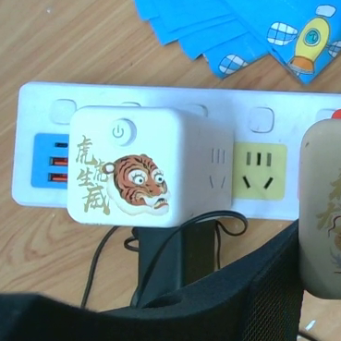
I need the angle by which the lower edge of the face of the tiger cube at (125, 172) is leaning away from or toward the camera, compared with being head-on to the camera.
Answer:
0°
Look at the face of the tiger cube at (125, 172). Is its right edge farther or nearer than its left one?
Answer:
Nearer
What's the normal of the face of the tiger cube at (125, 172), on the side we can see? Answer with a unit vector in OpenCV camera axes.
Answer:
(-0.52, -0.01, -0.86)
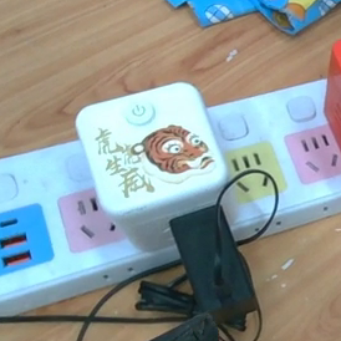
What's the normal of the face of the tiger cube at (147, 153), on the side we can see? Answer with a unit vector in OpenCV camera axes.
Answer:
(-0.19, -0.43, -0.88)
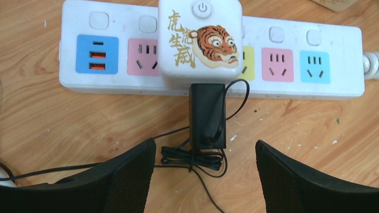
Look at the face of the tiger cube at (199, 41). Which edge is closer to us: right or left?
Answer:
Left
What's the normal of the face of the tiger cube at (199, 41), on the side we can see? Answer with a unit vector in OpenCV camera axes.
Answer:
(0.10, -0.09, -0.99)
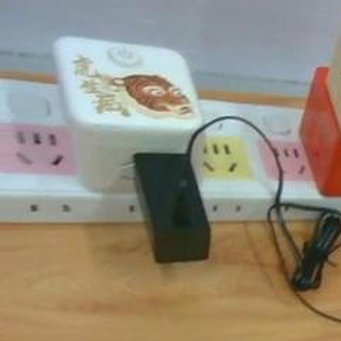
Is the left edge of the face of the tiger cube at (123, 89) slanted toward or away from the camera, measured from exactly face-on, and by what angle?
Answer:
2° toward
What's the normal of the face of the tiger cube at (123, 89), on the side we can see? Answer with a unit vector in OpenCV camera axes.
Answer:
(0.04, -0.58, -0.81)
